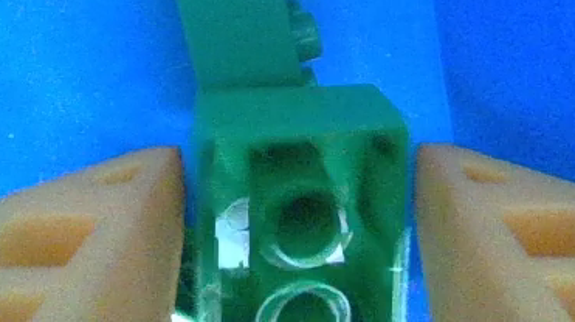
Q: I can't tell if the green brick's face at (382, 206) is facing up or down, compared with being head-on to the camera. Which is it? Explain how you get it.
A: Normal (right, down, forward): [0.09, 0.42, -0.90]
Result: Down
